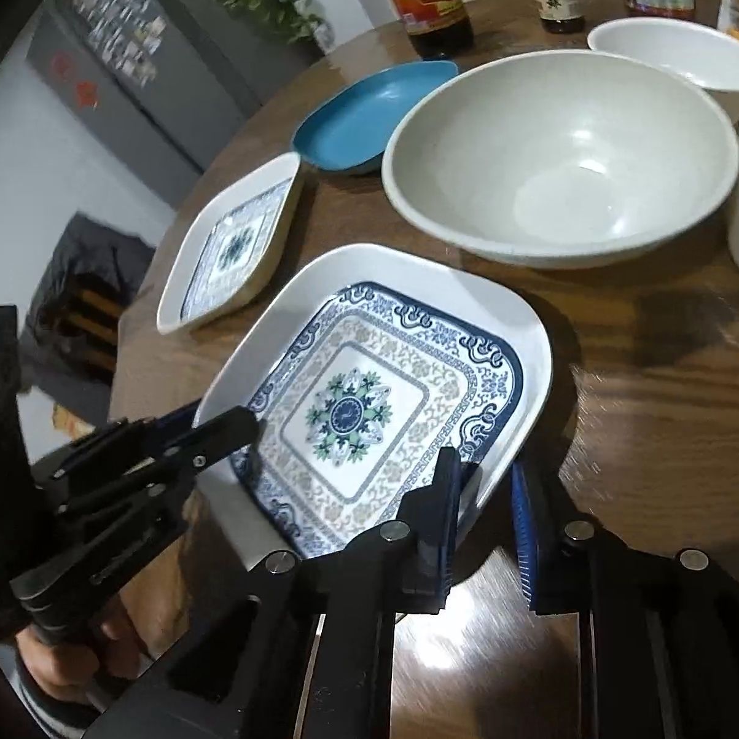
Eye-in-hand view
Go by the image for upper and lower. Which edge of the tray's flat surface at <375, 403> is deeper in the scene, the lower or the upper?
Upper
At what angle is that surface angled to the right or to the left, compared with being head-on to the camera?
Left by 32°
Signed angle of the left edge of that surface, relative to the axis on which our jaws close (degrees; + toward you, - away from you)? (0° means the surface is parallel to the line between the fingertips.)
-16
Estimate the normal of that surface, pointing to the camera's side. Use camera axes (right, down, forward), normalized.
x=-0.51, y=-0.36, z=-0.78
